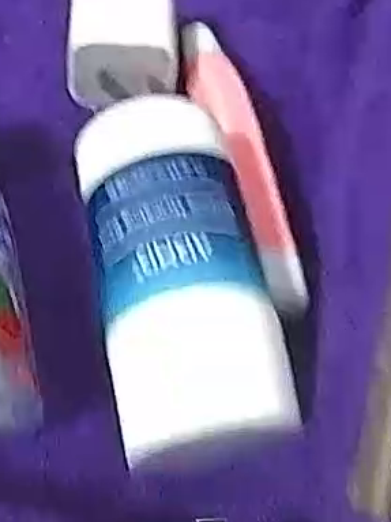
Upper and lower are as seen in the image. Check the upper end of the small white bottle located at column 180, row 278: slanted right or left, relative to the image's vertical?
Left

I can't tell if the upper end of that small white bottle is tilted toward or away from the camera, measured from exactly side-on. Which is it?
Away from the camera

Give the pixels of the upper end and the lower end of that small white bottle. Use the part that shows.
column 141, row 96 and column 212, row 462

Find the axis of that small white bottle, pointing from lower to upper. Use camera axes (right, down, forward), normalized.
(-0.18, -0.87, 0.47)

